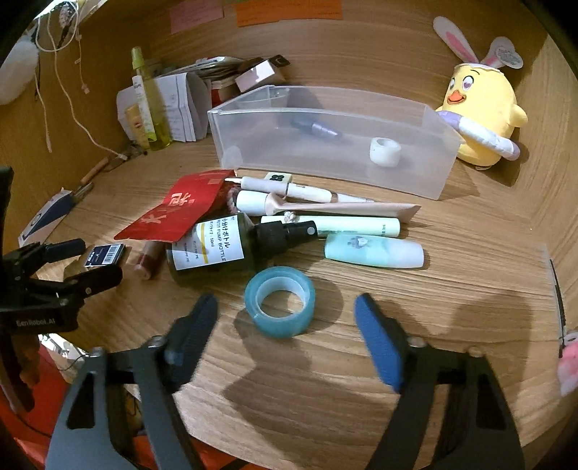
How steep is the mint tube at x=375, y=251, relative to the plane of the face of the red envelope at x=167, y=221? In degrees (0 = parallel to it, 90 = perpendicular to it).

0 deg

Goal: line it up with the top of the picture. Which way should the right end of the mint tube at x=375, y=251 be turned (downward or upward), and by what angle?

turn it 8 deg up

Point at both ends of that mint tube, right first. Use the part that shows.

x=425, y=258 and x=324, y=244

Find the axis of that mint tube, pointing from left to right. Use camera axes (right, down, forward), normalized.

x=0.97, y=0.13, z=-0.20

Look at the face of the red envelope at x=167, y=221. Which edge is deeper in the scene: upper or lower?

upper

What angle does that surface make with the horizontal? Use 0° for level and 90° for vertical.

19 deg

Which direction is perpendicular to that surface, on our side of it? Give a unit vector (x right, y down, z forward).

x=0.02, y=-0.89, z=-0.46

